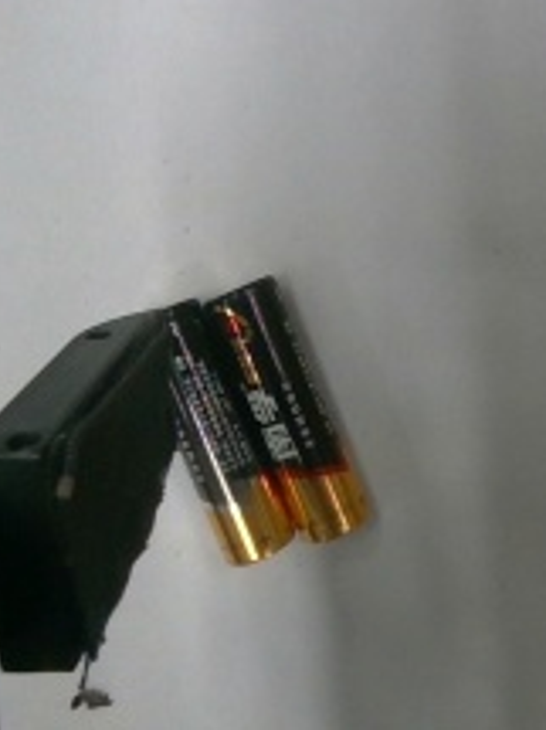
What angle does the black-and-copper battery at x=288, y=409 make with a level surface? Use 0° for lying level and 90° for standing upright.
3 deg

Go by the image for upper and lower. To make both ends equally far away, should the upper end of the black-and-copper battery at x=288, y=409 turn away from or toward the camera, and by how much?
Turn it 7 deg away from the camera

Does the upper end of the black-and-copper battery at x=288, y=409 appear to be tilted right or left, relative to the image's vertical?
Left

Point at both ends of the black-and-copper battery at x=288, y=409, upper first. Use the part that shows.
x=238, y=288 and x=339, y=534

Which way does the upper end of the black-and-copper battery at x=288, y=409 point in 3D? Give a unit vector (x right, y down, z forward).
x=-0.38, y=-0.92, z=-0.05

